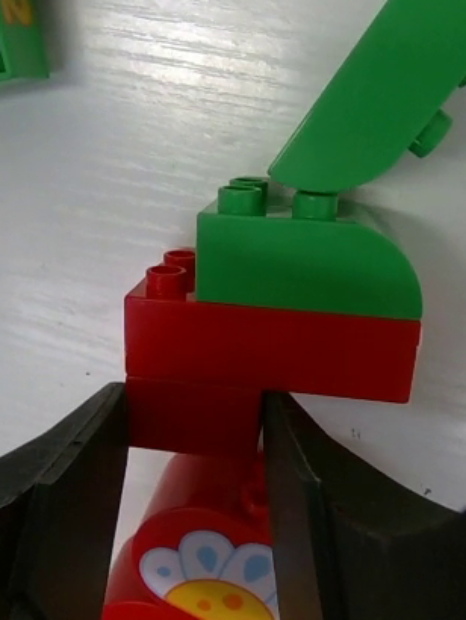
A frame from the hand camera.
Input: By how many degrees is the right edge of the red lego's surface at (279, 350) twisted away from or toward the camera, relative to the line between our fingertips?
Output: 9 degrees toward the camera
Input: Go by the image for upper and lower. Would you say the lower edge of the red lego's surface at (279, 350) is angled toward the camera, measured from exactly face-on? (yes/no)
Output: No
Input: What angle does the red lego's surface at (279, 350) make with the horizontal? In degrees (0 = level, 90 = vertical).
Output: 1 degree
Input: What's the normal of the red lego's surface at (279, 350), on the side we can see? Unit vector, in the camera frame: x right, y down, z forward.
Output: x=-0.14, y=0.32, z=-0.94
